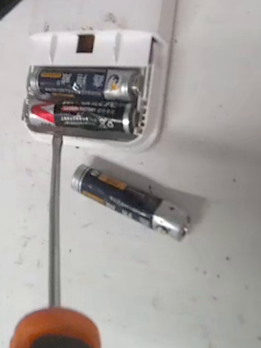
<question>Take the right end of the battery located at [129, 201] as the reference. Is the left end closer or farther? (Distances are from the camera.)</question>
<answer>Farther.</answer>
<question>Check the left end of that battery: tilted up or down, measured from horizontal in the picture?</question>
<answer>Up.</answer>
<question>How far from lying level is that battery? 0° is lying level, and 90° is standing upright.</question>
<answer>2°.</answer>
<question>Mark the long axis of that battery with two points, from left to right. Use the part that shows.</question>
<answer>[74, 175] and [188, 228]</answer>
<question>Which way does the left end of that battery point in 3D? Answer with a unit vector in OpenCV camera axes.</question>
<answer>[-0.87, -0.35, 0.34]</answer>
